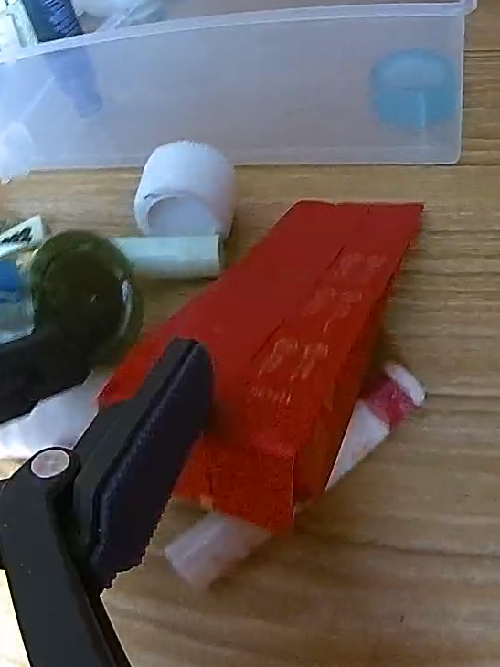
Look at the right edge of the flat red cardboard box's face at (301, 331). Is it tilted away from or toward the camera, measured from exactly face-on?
Toward the camera.
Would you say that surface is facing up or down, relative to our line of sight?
Up.
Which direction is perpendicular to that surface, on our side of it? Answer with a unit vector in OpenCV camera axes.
x=-0.14, y=-0.80, z=-0.58
